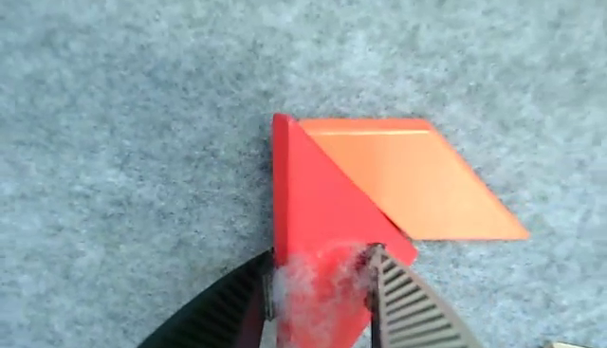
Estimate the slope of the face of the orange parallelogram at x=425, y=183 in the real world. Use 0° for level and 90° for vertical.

2°.

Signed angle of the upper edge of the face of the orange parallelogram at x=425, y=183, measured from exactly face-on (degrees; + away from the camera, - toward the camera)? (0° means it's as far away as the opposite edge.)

-32

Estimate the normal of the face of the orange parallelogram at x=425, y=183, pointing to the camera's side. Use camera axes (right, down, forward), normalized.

(-0.08, 0.51, -0.86)

